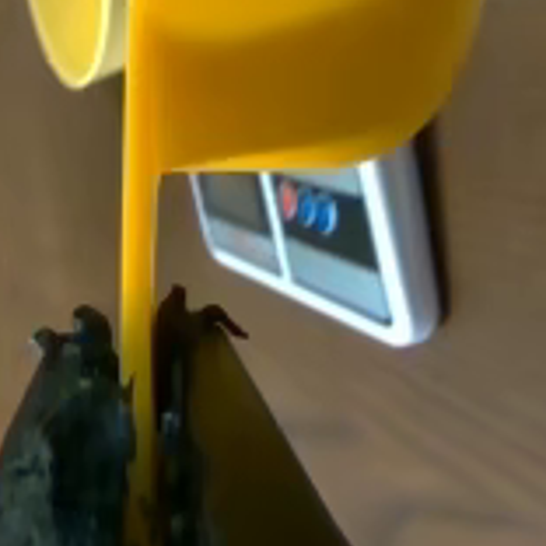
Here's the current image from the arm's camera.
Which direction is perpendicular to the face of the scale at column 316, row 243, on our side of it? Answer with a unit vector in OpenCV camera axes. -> (-0.88, 0.29, -0.36)
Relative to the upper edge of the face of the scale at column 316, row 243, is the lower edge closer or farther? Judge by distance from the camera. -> Farther.
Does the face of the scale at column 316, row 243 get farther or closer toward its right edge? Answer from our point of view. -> Closer.
